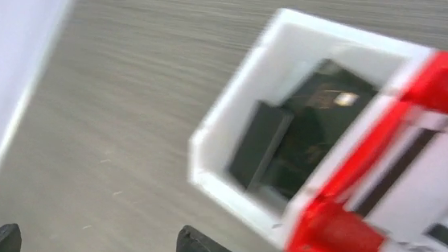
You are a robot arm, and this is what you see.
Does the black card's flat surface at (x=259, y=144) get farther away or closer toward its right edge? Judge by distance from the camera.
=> closer
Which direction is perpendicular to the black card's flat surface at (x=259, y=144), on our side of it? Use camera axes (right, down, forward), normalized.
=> (-0.55, -0.28, -0.79)
